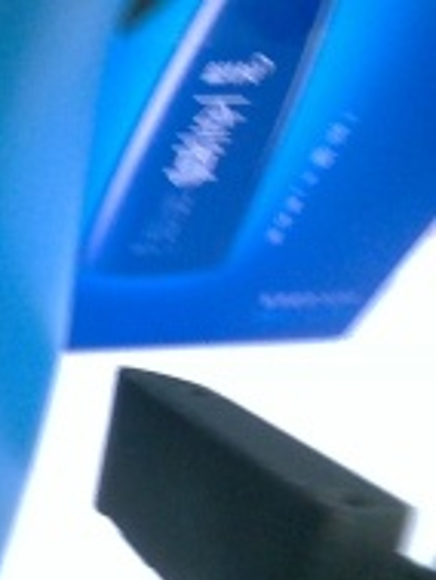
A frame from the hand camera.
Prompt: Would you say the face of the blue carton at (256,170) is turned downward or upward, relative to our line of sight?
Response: down

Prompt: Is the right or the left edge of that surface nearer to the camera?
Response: left

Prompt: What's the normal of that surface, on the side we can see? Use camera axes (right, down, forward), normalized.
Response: (0.48, 0.61, -0.62)

